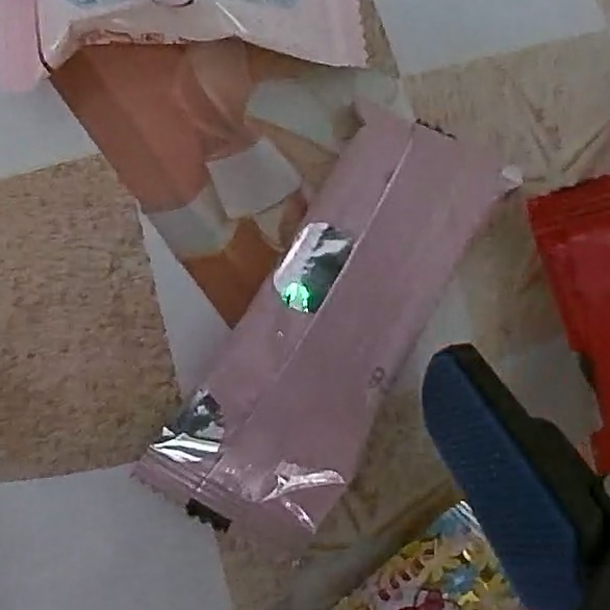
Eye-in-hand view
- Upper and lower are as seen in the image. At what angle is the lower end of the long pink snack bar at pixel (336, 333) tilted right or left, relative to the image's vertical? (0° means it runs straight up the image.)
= left by 28°
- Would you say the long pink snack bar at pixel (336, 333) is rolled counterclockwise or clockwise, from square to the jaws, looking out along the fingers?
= clockwise
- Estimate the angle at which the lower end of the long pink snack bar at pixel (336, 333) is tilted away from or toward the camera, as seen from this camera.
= toward the camera by 1°
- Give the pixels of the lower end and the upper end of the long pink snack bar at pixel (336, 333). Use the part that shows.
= (220, 530) and (433, 126)
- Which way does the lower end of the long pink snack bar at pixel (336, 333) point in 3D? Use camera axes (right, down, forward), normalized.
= x=-0.46, y=0.89, z=-0.04
